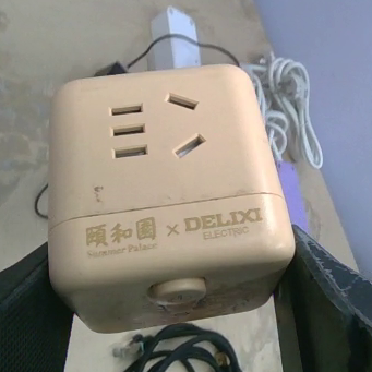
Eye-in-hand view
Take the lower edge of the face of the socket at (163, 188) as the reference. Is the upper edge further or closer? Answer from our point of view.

Further.

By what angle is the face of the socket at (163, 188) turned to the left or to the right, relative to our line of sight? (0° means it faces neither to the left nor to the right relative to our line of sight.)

3° to the left.

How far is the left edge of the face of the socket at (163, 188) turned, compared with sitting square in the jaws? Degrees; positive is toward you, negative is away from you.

2

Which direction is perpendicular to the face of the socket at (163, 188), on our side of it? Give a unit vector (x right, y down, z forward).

[0.00, -0.44, -0.90]

